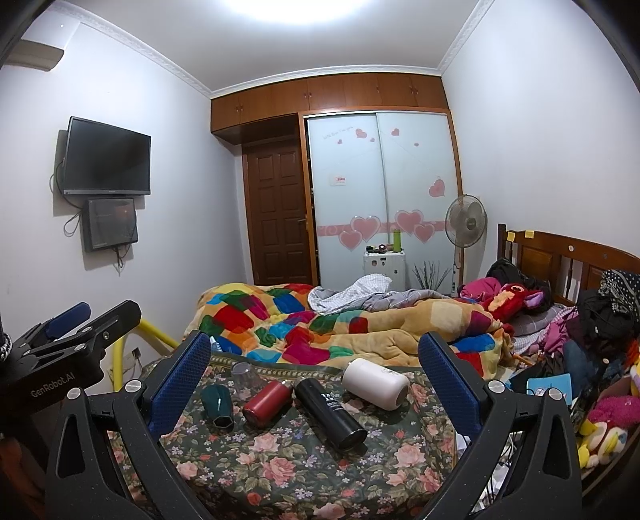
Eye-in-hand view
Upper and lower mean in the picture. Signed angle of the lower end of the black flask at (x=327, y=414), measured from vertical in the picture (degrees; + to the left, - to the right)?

-39

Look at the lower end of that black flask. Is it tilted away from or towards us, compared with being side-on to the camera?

Towards us.

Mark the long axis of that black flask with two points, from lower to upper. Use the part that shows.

(x=355, y=447) and (x=300, y=379)

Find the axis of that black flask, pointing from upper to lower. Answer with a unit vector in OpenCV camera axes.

[0.46, 0.18, -0.87]

